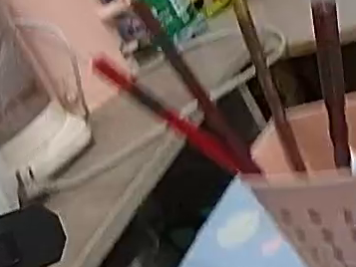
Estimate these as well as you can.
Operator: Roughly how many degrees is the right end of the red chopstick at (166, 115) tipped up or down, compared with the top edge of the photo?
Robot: down by 37 degrees
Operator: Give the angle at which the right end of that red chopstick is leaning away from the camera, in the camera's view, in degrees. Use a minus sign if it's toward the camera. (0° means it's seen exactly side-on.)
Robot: 22
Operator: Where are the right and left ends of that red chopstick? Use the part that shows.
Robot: (242, 169) and (93, 58)
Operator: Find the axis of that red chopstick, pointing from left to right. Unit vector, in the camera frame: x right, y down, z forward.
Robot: [0.76, 0.53, 0.39]
